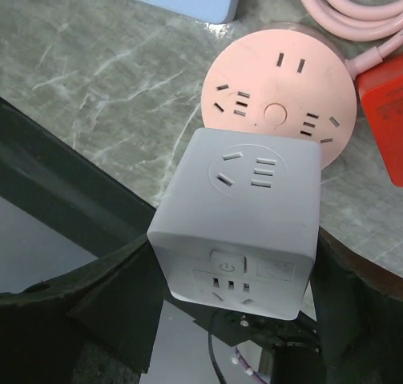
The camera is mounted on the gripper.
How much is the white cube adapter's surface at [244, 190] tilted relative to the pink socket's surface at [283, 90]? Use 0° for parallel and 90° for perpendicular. 73°
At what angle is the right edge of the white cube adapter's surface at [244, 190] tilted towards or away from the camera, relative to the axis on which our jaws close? away from the camera by 1°
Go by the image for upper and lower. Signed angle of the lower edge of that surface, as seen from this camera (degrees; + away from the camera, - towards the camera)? -39
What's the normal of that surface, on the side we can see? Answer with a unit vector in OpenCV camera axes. (-0.12, -0.62, -0.77)
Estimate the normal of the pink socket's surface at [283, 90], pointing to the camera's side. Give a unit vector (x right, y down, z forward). (-0.32, 0.54, -0.77)
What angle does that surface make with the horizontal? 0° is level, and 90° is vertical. 0°
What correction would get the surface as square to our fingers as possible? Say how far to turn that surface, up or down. turn it down by 17°
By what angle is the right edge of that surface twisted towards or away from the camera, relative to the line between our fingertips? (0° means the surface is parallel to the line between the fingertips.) towards the camera by 11°
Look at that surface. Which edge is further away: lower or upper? the lower edge
